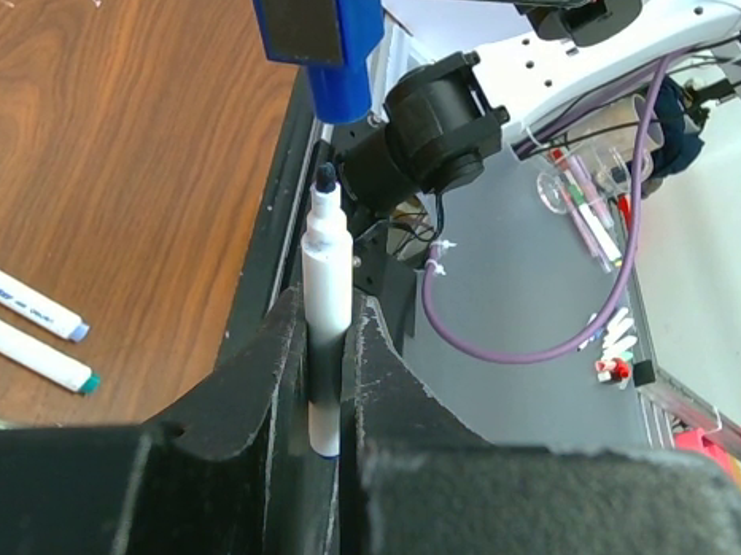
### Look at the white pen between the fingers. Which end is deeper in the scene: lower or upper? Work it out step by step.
Ends: upper <330, 164>; lower <322, 457>
Axis, lower to upper (right, down, forward): [0.06, -0.81, -0.59]
Result: lower

